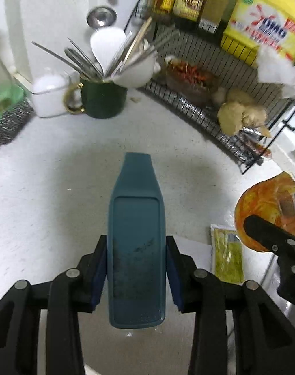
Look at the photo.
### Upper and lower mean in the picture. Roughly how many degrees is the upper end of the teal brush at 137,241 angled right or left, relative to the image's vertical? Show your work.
Ends: upper 134,152; lower 139,329
Result: 1° left.

